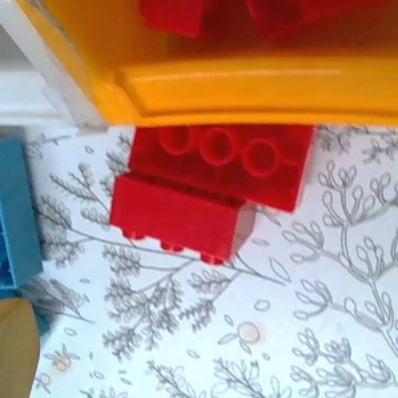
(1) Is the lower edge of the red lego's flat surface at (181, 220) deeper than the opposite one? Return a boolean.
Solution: true
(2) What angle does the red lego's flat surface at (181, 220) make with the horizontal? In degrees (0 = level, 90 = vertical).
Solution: 1 degree
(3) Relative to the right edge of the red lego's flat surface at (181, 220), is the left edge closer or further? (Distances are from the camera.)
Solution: further
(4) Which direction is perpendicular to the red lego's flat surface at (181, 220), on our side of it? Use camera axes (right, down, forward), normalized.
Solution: x=-0.35, y=0.23, z=-0.91
